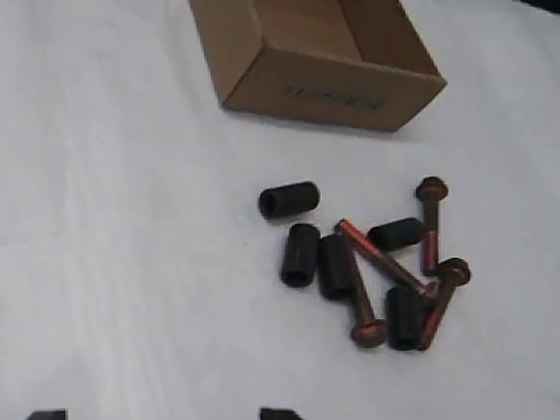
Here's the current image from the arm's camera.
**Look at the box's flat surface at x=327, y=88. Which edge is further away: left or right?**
the right edge

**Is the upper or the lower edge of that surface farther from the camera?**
the lower edge

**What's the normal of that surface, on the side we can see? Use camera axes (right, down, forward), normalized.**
[0.24, 0.83, -0.51]

